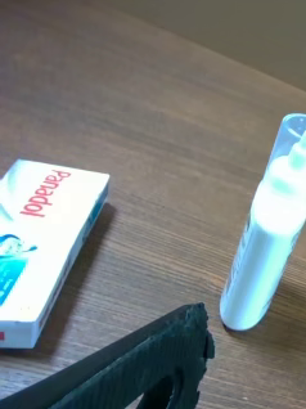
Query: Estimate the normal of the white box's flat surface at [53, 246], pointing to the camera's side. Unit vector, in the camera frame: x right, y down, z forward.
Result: (0.20, -0.72, -0.66)
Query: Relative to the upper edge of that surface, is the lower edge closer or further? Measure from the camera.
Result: Closer
